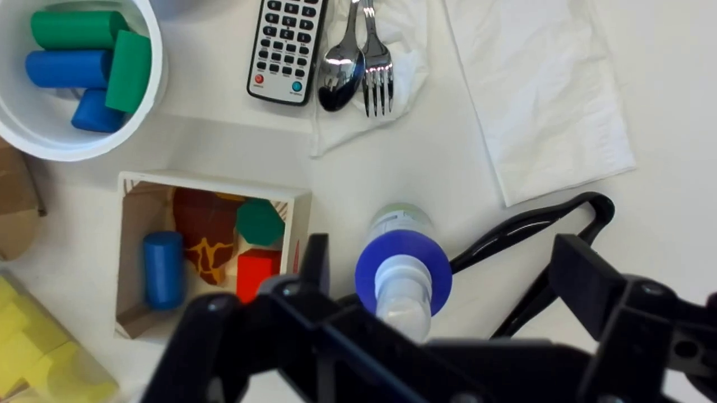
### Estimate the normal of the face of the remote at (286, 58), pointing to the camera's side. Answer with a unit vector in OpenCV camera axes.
x=-0.08, y=0.17, z=-0.98

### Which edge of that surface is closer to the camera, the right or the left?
the right edge

